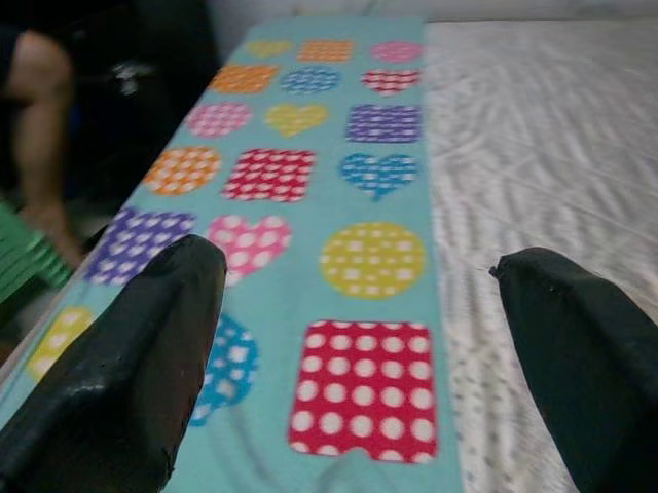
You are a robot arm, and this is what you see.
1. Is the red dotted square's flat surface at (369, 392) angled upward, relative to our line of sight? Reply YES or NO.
YES
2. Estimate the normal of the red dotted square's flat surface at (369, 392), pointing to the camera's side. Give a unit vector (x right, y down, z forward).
x=-0.06, y=-0.71, z=-0.70
